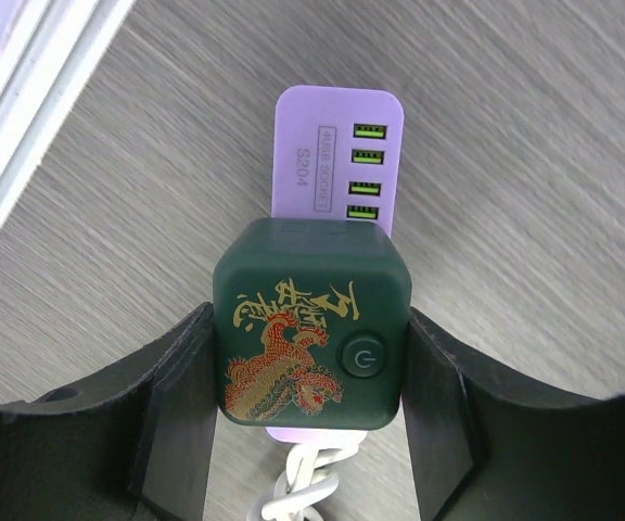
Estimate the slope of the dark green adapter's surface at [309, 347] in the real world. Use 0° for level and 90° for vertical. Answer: 5 degrees
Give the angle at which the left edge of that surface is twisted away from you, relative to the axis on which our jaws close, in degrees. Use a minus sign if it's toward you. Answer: 1
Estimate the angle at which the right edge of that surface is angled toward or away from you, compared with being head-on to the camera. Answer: 1 degree toward
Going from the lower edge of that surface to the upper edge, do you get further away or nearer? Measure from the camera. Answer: nearer
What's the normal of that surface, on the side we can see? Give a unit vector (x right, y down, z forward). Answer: [-0.01, 0.28, -0.96]
